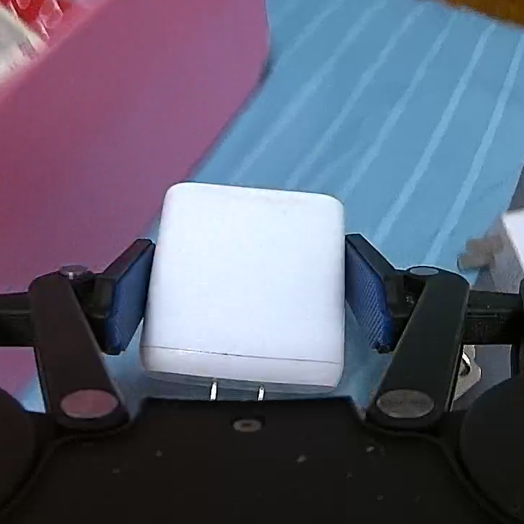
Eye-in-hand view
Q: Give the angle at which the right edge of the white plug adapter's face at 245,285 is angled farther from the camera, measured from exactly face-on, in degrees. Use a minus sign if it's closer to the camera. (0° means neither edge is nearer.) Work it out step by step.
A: Normal (right, down, forward): [0.05, -0.38, -0.92]
Result: 1
